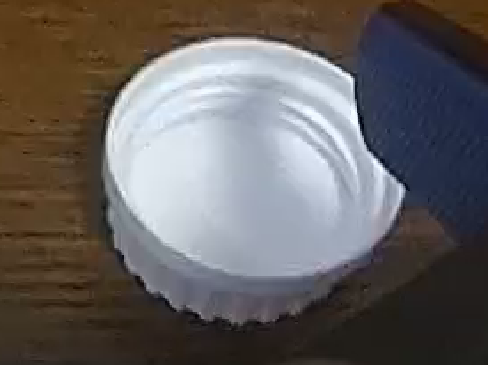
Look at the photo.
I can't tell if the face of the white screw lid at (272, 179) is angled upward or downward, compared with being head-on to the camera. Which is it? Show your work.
Normal (right, down, forward): x=0.23, y=-0.49, z=-0.84
Result: upward
